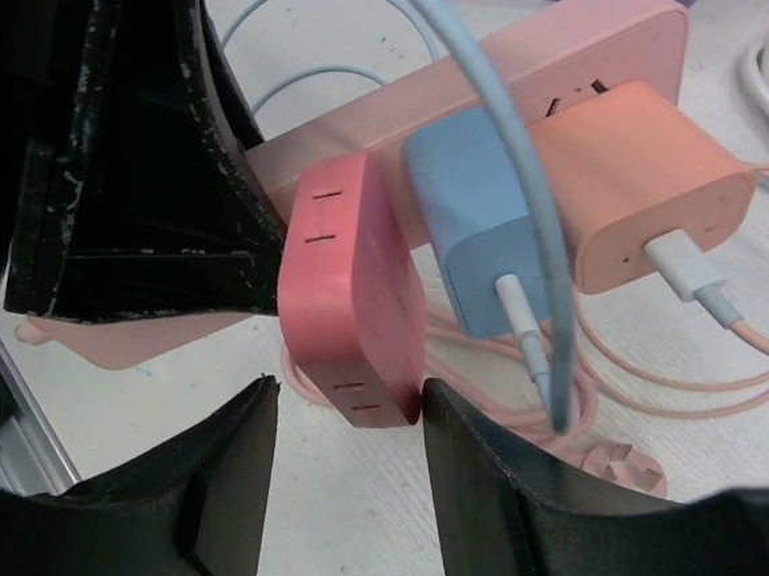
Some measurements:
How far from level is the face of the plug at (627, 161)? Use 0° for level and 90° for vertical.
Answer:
23 degrees
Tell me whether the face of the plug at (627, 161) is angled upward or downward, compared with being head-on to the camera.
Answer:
upward
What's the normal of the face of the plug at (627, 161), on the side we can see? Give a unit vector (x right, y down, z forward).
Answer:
x=-0.29, y=-0.57, z=-0.77
